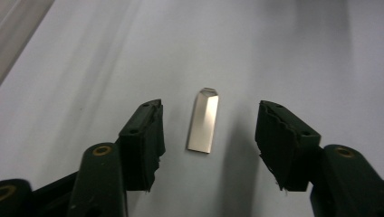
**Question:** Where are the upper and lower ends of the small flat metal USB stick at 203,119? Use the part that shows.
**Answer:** 209,88 and 197,151

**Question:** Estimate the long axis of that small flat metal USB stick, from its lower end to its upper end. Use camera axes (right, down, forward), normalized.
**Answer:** (0.20, -0.90, 0.38)

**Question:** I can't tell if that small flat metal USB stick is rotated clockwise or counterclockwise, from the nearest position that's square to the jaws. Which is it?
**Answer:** clockwise

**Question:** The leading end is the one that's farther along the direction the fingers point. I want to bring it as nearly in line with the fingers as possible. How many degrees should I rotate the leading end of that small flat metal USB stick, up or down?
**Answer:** turn it 50 degrees down

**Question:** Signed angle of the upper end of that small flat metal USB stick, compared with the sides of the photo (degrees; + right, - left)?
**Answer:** 11

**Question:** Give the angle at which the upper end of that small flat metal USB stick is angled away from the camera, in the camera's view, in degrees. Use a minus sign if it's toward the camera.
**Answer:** 20

